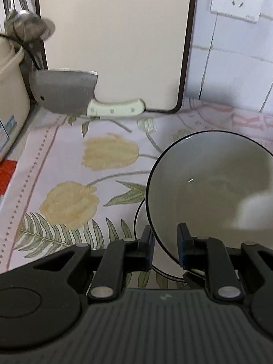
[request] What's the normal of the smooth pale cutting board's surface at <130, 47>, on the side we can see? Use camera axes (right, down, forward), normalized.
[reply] [-0.16, 0.76, -0.63]
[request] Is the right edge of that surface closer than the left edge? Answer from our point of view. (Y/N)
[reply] Y
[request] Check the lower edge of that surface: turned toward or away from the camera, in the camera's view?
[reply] Away
